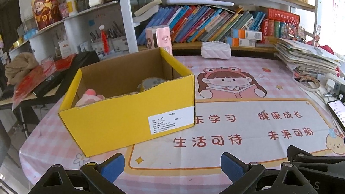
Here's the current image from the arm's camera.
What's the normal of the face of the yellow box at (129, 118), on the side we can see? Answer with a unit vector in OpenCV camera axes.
[0.33, 0.50, -0.80]
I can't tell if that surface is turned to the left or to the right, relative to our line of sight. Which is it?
right
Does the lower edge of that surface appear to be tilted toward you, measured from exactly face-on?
no
